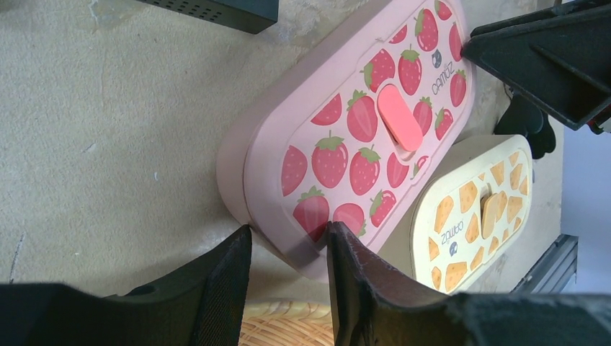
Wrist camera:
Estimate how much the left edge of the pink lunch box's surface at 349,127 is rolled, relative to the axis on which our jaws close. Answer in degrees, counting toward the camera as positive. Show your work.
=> Normal (right, down, forward): (0.56, 0.10, -0.82)
Line between the fingertips: (1.00, 0.01, 0.00)
Result: 34
